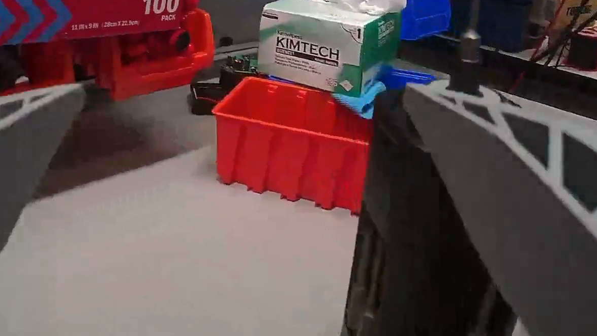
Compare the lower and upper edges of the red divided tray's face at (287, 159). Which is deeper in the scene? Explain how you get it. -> Normal (right, down, forward): [-0.21, 0.63, -0.75]
Result: lower
